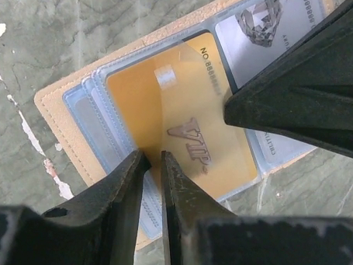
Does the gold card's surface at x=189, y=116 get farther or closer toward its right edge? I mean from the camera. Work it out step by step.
Normal (right, down, forward): [0.22, 0.24, -0.94]
Result: farther
